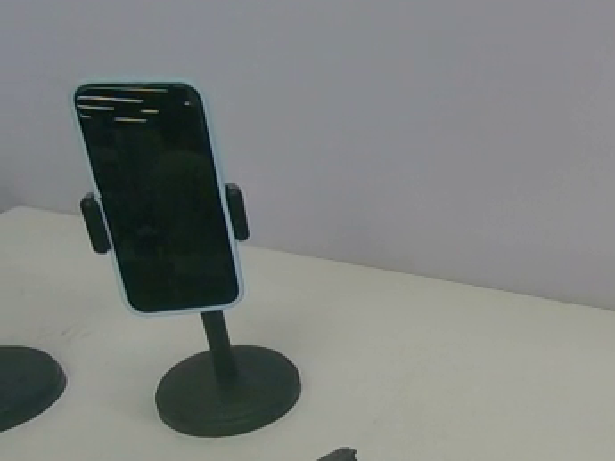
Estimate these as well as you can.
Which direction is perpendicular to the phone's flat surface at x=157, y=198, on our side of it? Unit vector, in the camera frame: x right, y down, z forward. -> (0.05, 0.22, -0.97)
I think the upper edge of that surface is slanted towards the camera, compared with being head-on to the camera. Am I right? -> Yes
